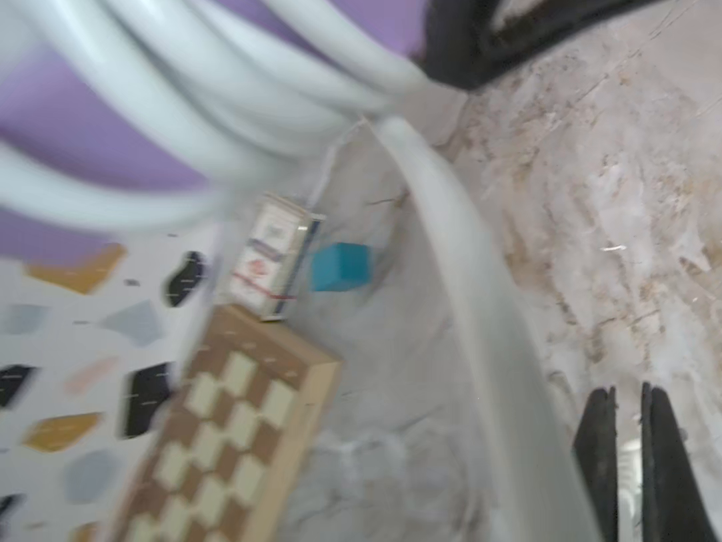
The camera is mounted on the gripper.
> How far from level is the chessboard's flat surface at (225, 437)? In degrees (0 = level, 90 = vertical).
1 degree
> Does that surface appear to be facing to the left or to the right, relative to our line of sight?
To the left
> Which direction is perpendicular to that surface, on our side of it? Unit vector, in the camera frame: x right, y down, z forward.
[-0.71, -0.10, -0.70]
